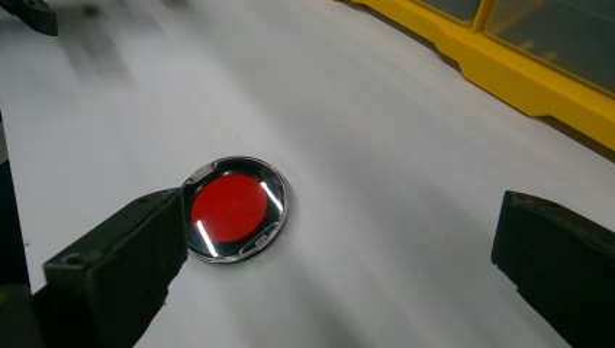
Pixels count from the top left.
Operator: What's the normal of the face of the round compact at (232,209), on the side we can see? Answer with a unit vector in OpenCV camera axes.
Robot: x=-0.08, y=-0.55, z=-0.83
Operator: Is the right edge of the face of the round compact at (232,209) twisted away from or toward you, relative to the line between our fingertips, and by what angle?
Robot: 5 degrees toward
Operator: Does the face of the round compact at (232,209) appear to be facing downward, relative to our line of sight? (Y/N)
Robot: N
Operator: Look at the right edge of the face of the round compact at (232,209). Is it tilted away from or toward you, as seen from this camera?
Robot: toward
